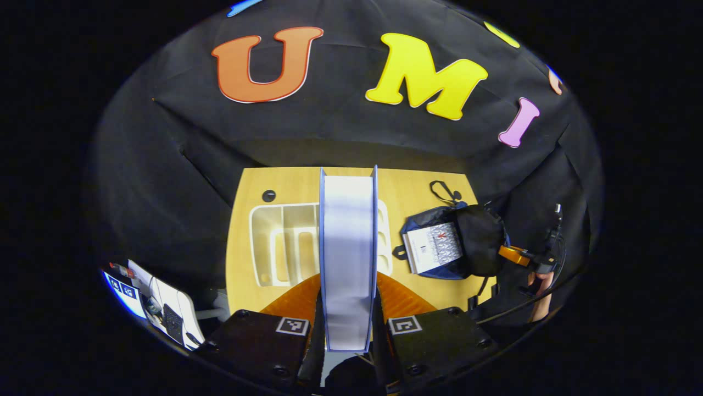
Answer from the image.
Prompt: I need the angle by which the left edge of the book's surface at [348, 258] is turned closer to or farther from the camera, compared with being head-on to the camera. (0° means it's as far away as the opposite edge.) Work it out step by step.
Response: Normal (right, down, forward): [0.04, -0.18, -0.98]
Result: 1 degree closer to the camera

